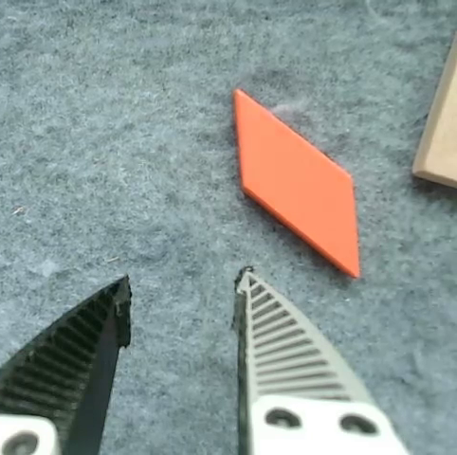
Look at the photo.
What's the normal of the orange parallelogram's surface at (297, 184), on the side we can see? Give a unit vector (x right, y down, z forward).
[0.05, -0.02, -1.00]
